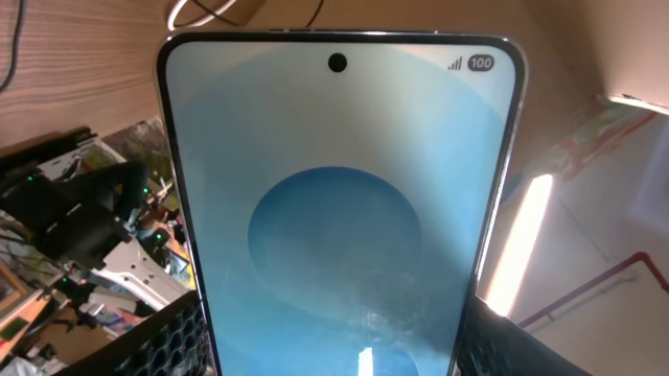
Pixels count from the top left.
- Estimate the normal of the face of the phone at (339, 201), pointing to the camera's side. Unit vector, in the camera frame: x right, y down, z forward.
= (-0.02, 0.41, -0.91)
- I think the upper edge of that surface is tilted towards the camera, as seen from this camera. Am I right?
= yes
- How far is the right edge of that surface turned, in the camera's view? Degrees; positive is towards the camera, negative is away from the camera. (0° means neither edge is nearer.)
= 1
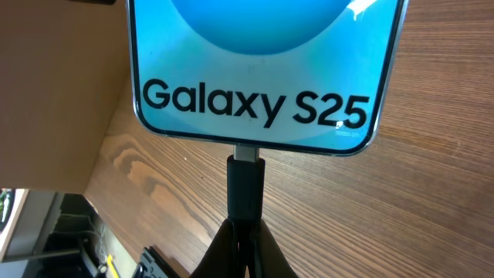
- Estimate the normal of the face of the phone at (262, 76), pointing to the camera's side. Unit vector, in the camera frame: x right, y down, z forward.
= (-0.17, 0.33, -0.93)
